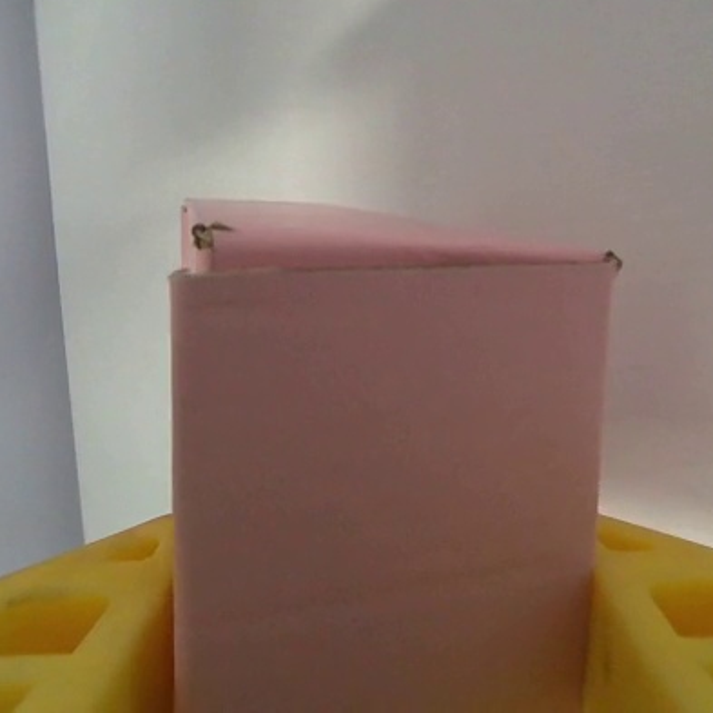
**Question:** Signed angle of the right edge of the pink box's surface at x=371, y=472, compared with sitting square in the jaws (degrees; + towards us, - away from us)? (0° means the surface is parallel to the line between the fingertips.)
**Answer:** -13

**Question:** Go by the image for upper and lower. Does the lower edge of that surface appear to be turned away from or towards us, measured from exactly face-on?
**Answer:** Away from us

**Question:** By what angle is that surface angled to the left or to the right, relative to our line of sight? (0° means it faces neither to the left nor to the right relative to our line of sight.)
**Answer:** To the right by 14 degrees

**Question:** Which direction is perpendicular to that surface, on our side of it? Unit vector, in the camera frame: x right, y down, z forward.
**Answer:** [0.20, 0.25, -0.95]

